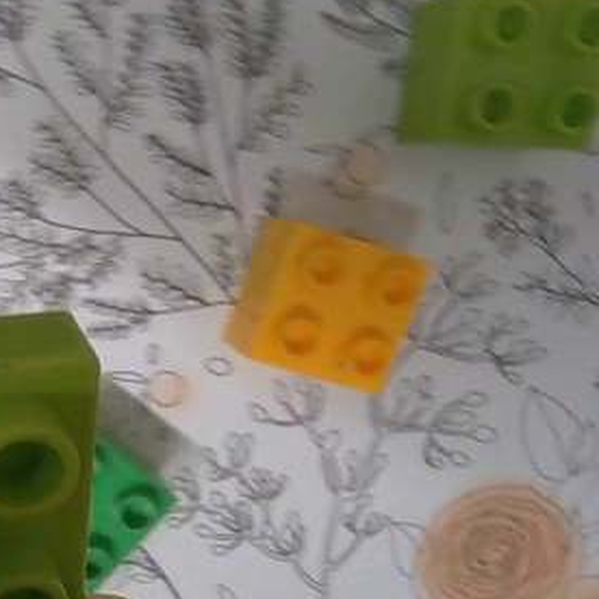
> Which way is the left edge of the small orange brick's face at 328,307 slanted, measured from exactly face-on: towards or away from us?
towards us
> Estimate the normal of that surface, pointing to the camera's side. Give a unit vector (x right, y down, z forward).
x=0.33, y=0.13, z=-0.94
